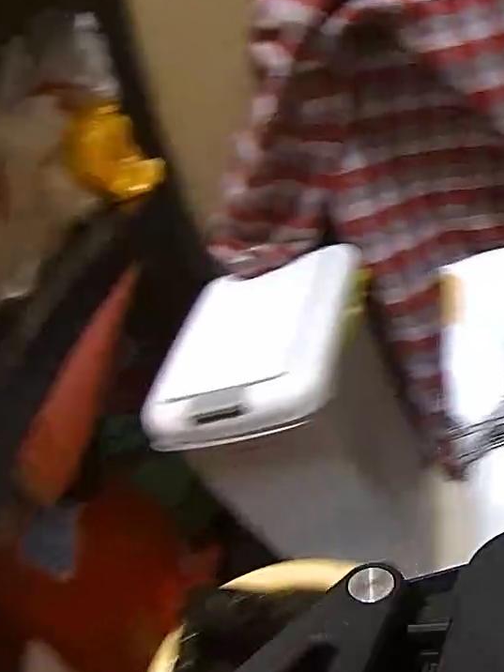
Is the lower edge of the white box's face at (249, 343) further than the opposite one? no
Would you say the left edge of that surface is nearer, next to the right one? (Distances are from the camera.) no
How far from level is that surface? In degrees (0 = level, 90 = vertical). 1°
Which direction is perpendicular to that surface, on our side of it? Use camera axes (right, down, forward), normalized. x=-0.44, y=-0.76, z=-0.48
